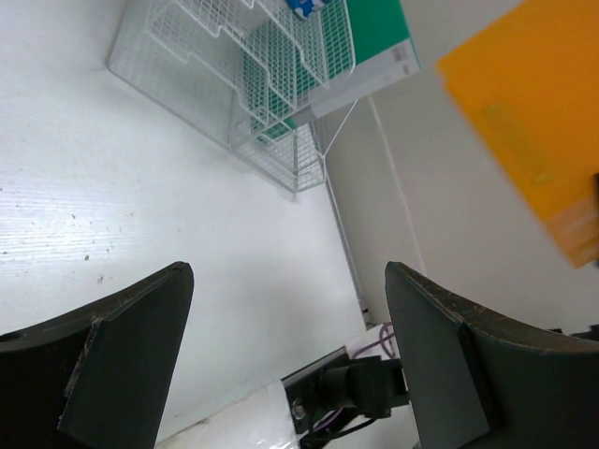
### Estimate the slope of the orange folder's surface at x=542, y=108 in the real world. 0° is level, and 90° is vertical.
75°

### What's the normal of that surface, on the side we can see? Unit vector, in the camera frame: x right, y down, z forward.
x=-0.32, y=0.00, z=-0.95

